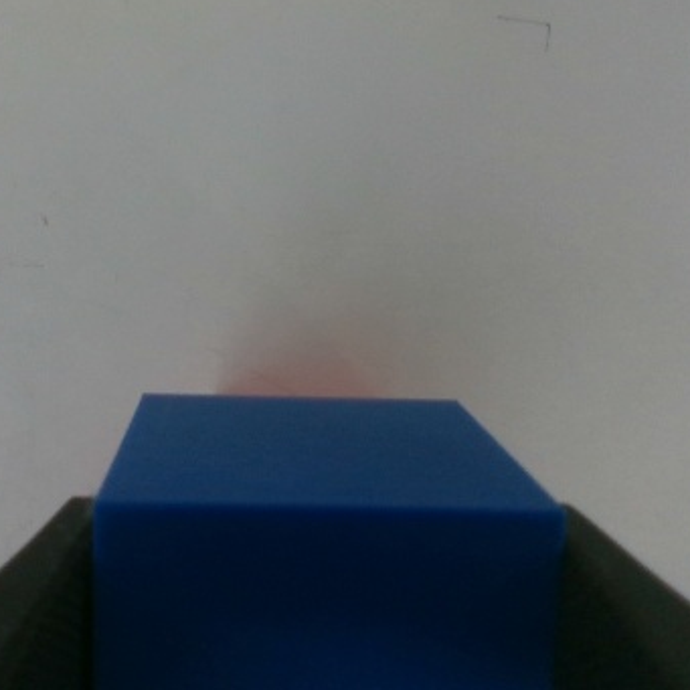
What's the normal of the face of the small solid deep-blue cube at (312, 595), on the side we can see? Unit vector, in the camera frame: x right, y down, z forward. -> x=0.17, y=-0.08, z=-0.98
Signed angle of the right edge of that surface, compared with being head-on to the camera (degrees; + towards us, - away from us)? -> -8
